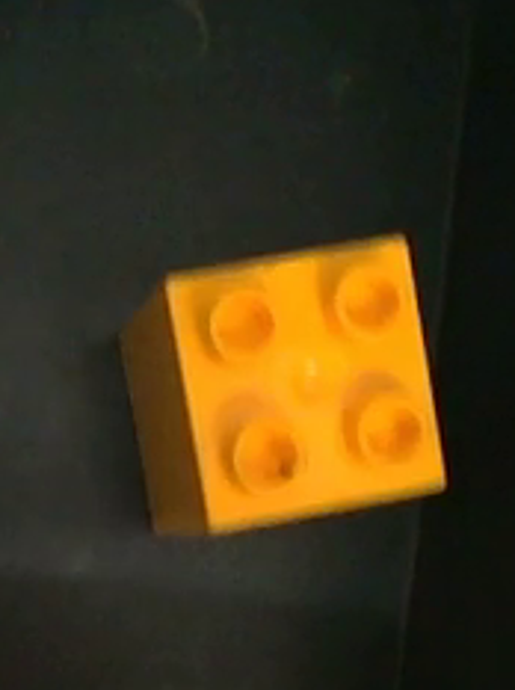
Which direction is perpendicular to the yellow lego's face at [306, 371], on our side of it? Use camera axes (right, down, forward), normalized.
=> [0.18, -0.17, -0.97]
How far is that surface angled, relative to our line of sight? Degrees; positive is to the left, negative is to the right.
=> -13
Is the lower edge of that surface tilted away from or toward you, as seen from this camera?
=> Toward.
